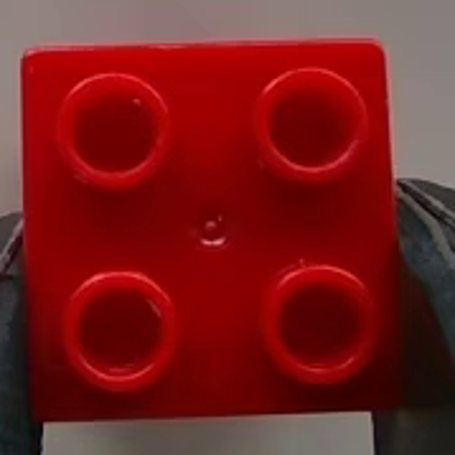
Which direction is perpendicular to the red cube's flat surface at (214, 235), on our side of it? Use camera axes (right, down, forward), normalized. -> (0.08, 0.00, -1.00)
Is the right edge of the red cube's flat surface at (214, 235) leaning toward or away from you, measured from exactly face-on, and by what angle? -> away by 4 degrees
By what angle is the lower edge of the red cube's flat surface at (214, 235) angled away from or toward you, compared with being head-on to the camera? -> away by 1 degree
